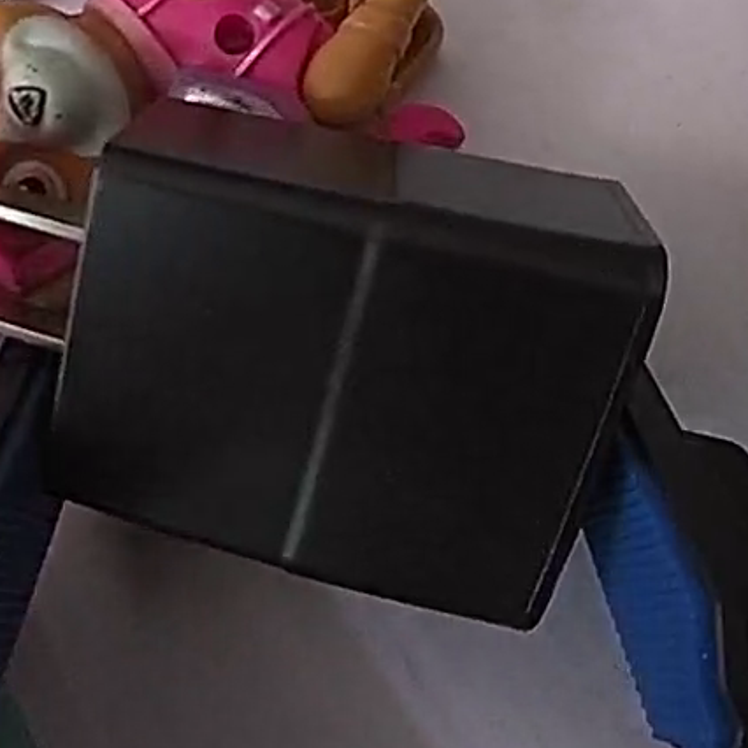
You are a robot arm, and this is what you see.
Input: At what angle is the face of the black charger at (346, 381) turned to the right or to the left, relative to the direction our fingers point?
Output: 9 degrees left
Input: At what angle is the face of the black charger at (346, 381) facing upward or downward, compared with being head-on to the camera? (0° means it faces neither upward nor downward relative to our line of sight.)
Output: 23 degrees down
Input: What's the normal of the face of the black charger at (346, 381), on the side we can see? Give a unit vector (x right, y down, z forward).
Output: x=-0.08, y=0.38, z=-0.92
